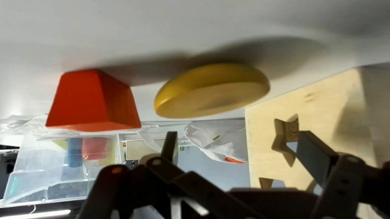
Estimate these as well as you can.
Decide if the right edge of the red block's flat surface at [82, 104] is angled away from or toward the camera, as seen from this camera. Toward the camera.
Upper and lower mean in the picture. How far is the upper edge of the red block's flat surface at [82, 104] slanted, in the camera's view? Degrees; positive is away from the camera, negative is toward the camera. 19
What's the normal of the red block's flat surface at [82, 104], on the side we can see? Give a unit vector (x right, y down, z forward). (-0.10, -0.26, -0.96)
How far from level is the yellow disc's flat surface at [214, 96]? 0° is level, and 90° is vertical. 7°.
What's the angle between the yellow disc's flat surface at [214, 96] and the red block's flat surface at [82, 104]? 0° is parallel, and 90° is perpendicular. 89°.
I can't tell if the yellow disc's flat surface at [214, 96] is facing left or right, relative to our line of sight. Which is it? Right.
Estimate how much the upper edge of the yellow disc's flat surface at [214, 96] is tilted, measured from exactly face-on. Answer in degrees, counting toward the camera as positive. 72
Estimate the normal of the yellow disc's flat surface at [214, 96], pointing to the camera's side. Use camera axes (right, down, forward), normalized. (0.15, 0.95, -0.26)
